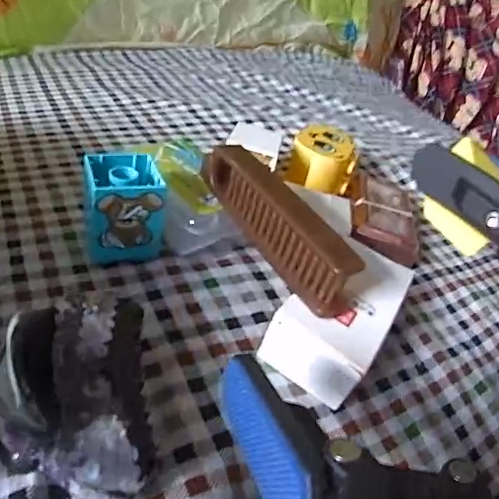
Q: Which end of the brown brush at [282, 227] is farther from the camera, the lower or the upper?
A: upper
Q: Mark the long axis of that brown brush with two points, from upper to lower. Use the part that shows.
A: [209, 152] and [350, 305]
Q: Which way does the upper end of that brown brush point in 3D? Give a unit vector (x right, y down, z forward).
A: x=-0.52, y=-0.63, z=0.58
